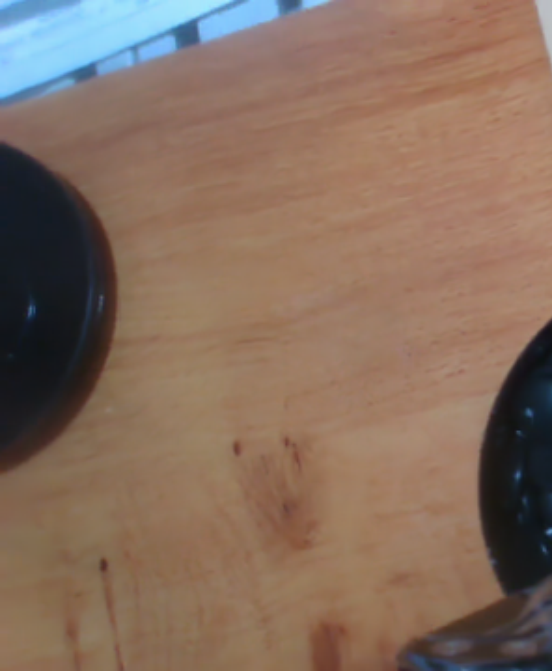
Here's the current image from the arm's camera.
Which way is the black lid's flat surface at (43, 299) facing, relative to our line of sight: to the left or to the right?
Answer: to the left
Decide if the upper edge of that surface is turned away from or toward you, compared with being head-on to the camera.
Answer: away from me
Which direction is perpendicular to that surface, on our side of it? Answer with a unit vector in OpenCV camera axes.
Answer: [-0.45, -0.14, -0.88]
